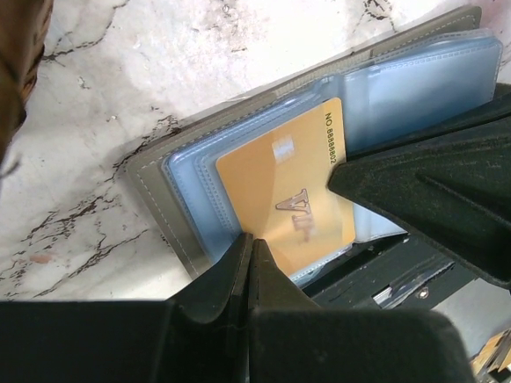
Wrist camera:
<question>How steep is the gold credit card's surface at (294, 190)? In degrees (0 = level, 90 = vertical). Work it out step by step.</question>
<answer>Normal (right, down, forward): [0.37, 0.48, -0.79]
Up: [0.42, 0.49, -0.76]
Result: 3 deg</answer>
